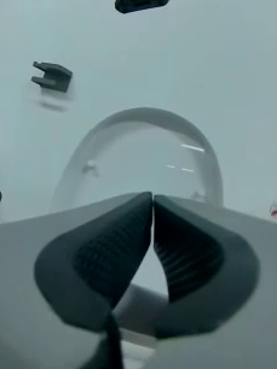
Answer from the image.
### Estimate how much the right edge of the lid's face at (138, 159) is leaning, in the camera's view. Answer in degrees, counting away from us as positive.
-8

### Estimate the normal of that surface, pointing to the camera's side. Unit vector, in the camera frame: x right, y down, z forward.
x=-0.13, y=0.06, z=-0.99

